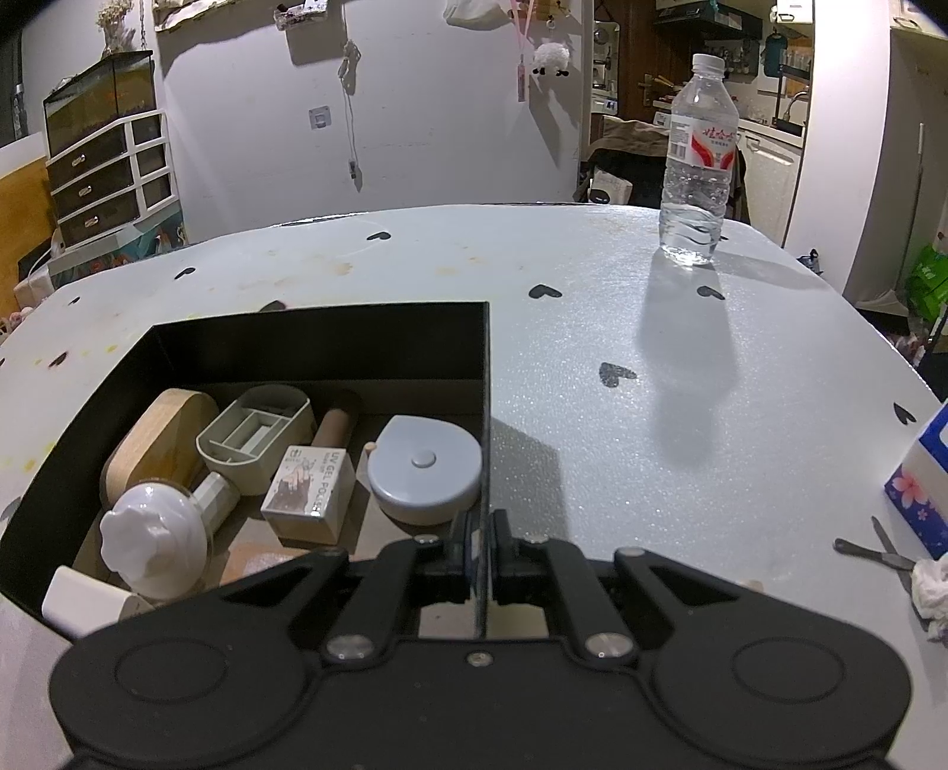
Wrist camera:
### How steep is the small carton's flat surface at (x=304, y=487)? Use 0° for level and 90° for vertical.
2°

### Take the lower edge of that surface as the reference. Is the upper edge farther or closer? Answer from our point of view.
farther

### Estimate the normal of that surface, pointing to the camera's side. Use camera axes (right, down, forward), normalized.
x=-0.01, y=-0.78, z=-0.63

